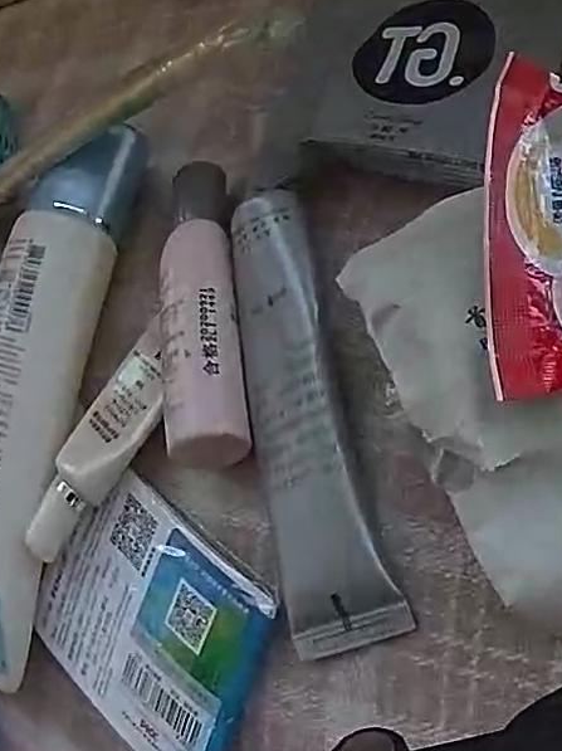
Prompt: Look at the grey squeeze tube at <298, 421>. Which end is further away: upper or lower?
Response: Upper

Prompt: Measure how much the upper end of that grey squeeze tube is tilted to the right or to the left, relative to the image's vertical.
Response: 12° left

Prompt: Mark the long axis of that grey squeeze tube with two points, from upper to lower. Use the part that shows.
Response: <267, 190> and <362, 646>

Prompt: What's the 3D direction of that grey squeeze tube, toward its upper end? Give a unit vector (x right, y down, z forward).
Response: (-0.18, -0.93, 0.32)

